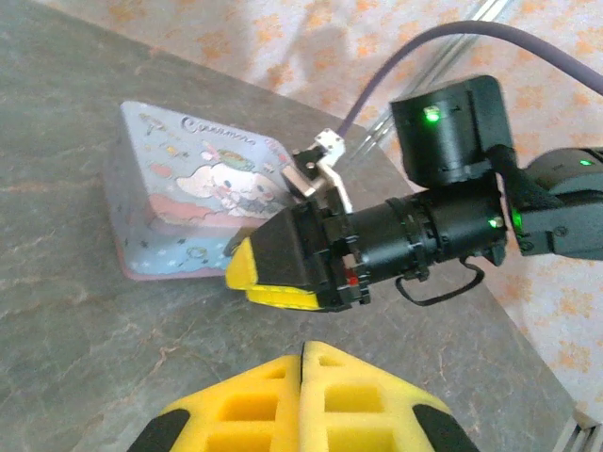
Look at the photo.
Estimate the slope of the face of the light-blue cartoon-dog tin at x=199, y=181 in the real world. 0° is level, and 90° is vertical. 1°.
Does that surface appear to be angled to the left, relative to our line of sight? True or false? False.
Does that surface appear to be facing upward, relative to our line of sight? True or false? True.
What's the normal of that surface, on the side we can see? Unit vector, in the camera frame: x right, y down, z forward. (0.59, -0.61, -0.53)
